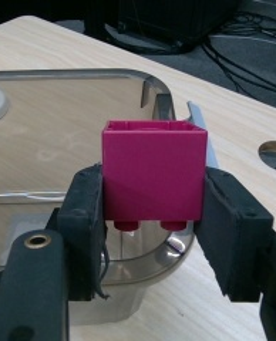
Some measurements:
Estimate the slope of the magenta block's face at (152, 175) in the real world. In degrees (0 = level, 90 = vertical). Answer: 54 degrees
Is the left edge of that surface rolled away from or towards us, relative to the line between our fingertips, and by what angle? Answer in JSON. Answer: {"direction": "none", "degrees": 0}
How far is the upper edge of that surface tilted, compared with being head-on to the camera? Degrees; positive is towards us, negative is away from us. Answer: 13
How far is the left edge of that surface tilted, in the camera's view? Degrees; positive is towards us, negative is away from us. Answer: 5
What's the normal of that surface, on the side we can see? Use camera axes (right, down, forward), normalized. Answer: [0.04, 0.21, -0.98]
